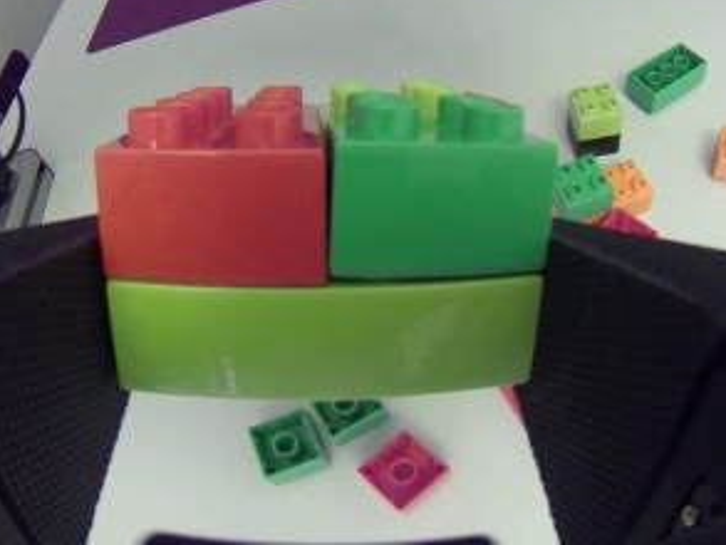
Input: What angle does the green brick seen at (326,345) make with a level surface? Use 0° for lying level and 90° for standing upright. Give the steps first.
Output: Ends: left (105,337); right (545,325)
Axis, right to left (right, down, forward): (-1.00, 0.04, -0.08)
Up: (-0.20, -0.52, -0.83)
Result: 14°
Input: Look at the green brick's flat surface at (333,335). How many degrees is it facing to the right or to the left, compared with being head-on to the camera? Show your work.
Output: Normal (right, down, forward): (0.09, 0.38, -0.92)
Result: 3° to the right
